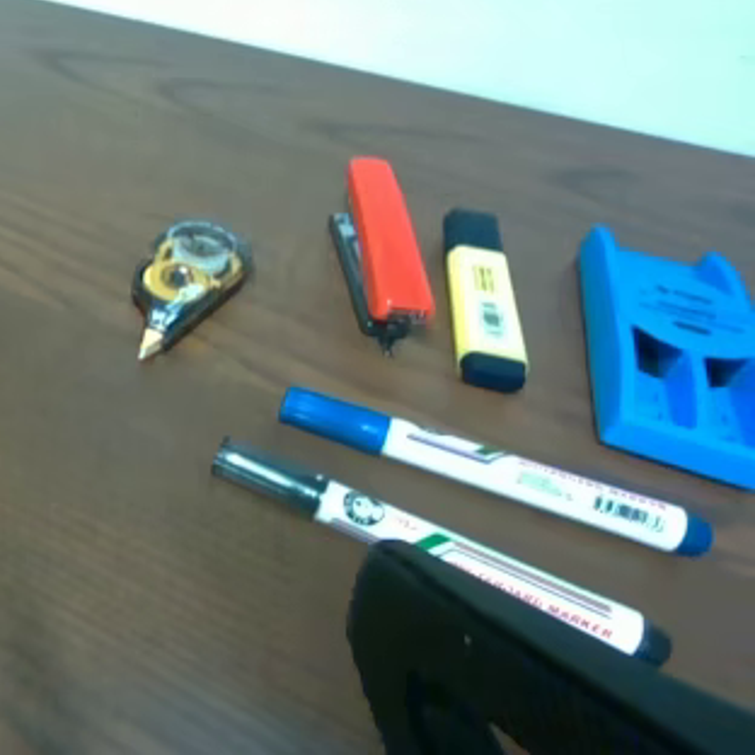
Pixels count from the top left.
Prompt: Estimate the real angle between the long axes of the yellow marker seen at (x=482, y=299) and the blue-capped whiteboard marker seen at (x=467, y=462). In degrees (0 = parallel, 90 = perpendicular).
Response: 83°

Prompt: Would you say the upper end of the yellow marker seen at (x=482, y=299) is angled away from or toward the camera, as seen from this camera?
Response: Away

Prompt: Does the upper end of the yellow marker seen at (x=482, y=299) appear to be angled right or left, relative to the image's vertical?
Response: Left

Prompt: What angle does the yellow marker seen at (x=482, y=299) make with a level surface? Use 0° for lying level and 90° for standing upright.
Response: 3°

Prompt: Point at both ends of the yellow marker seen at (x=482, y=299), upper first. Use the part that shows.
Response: (x=467, y=207) and (x=496, y=392)

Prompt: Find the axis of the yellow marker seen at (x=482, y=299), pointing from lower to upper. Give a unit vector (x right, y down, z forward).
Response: (0.00, -0.71, 0.70)

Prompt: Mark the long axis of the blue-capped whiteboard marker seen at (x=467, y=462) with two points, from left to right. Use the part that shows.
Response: (x=282, y=401) and (x=711, y=542)

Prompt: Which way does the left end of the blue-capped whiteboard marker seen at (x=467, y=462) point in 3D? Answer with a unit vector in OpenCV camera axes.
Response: (-0.94, -0.31, -0.14)

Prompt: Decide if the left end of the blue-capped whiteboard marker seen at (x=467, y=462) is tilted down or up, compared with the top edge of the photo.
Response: Up

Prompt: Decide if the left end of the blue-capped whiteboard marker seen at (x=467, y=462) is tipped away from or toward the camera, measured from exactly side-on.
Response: Toward

